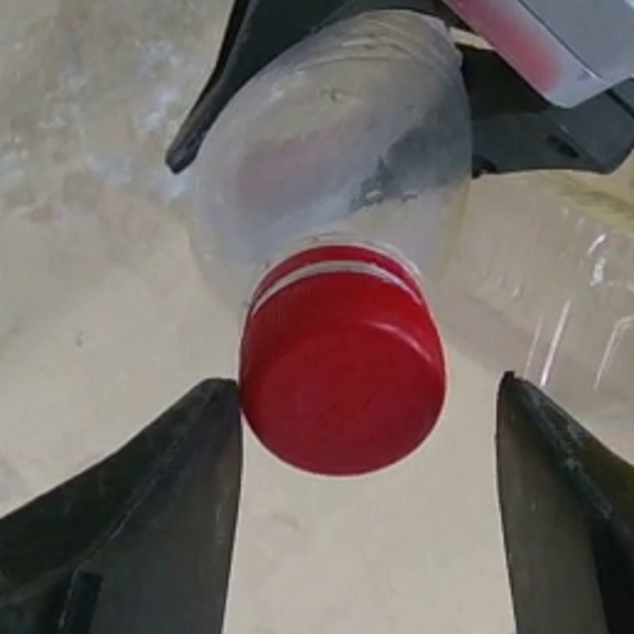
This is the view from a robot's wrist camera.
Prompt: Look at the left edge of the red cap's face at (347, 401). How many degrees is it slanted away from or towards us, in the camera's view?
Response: Towards us by 8 deg

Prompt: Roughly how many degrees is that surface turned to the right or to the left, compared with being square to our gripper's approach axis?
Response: To the right by 8 deg

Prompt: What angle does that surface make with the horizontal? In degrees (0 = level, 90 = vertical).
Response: 24 deg

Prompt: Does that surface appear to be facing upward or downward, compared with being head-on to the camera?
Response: Downward

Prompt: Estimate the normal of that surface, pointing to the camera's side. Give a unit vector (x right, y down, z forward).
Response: x=0.08, y=0.50, z=-0.86

